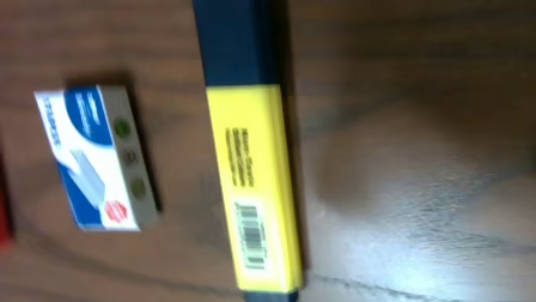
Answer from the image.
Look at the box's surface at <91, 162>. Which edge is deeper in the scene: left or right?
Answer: the left edge
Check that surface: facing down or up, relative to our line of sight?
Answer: down
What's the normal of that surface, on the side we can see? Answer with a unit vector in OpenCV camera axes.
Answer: [-0.42, 0.14, -0.90]
